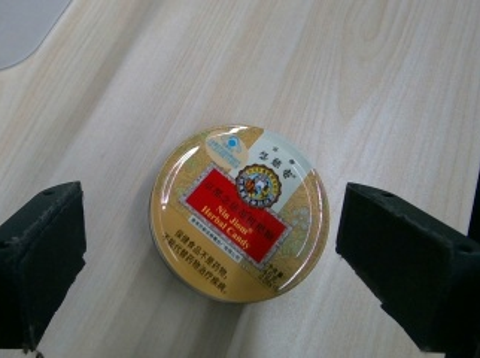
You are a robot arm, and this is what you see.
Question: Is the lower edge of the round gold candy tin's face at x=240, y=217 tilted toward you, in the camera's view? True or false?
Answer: true

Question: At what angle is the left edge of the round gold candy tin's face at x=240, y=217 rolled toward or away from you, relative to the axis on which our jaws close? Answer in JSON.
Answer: {"direction": "toward", "degrees": 2}

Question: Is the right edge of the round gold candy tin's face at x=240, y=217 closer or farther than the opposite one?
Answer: farther

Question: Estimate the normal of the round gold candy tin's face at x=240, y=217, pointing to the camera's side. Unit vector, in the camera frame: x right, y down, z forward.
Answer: x=0.20, y=-0.27, z=-0.94

